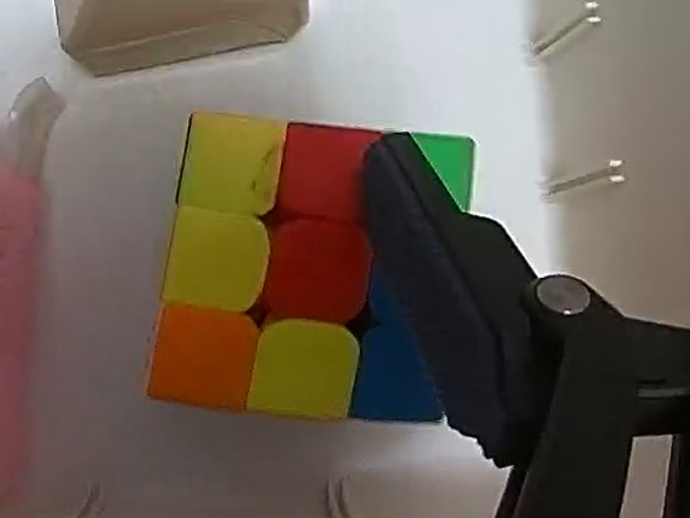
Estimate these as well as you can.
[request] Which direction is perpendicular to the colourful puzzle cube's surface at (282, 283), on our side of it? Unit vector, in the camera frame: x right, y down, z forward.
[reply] (0.12, -0.02, -0.99)
